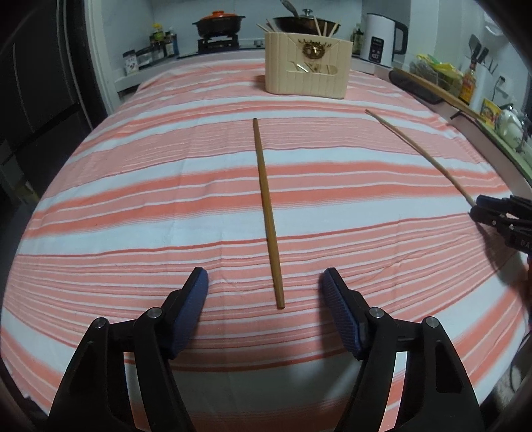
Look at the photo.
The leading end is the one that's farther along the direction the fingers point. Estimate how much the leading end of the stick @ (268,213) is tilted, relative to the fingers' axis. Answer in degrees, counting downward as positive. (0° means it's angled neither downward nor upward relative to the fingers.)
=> -36
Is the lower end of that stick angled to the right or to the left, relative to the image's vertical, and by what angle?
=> right by 8°
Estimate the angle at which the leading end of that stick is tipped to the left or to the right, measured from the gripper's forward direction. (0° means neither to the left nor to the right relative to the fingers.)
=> left by 6°
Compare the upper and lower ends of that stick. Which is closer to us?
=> lower
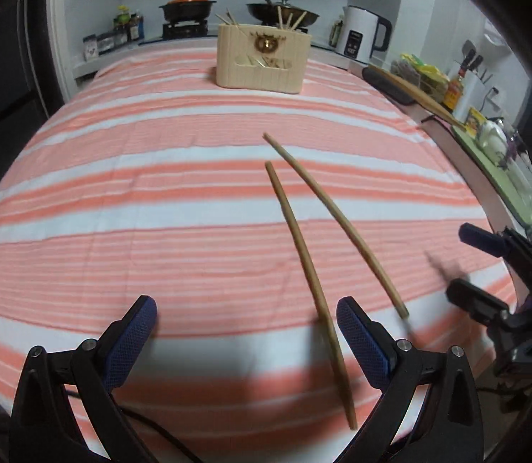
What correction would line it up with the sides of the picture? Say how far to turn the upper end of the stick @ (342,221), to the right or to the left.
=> turn it right by 37°
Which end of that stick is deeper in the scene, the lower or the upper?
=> upper
